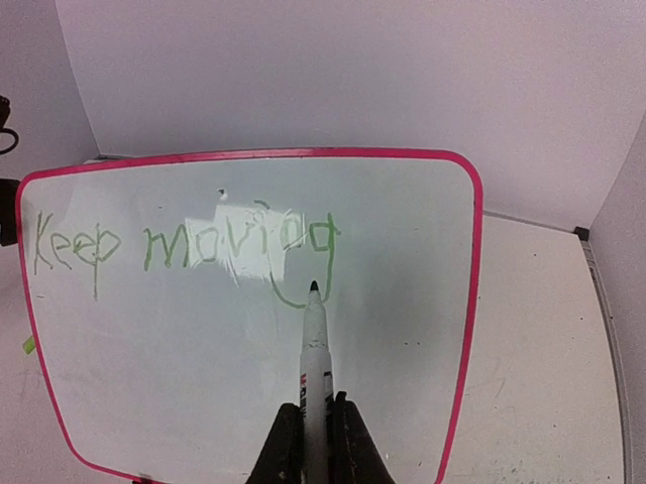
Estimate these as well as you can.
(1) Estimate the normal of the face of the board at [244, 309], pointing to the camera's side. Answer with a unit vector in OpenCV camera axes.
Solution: x=-0.04, y=0.14, z=-0.99
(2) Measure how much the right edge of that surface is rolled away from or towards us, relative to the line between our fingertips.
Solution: 4 degrees towards
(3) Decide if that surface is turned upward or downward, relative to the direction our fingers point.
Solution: up
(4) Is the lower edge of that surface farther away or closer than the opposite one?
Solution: farther away
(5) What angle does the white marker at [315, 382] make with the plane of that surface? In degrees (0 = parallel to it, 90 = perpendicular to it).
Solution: 72 degrees
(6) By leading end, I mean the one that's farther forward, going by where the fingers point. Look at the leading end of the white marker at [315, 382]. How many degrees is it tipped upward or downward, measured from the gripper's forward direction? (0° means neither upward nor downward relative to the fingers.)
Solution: 0 degrees
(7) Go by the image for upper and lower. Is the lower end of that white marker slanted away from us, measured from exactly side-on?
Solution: no
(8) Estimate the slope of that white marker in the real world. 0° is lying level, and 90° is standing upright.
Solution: 17 degrees
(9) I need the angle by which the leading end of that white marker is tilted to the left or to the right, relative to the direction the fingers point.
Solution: 0 degrees
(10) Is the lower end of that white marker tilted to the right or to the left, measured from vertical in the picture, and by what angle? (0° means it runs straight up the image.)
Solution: 0 degrees
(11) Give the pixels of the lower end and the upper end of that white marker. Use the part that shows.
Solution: [316, 483] and [314, 280]
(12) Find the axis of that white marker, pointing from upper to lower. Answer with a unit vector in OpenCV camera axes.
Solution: x=0.02, y=0.44, z=-0.90
